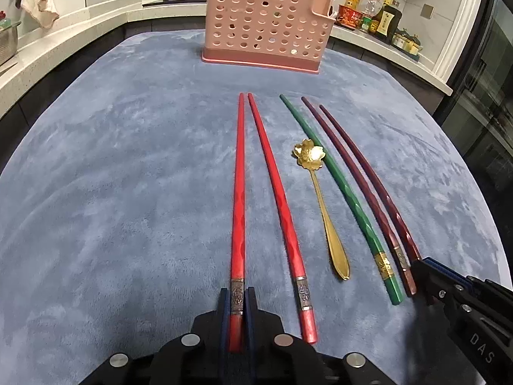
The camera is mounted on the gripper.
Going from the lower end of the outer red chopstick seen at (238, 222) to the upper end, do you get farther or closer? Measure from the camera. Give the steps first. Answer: Ends: upper (241, 94); lower (235, 352)
Axis, lower to upper (right, down, forward): [-0.02, -0.79, 0.62]
Result: farther
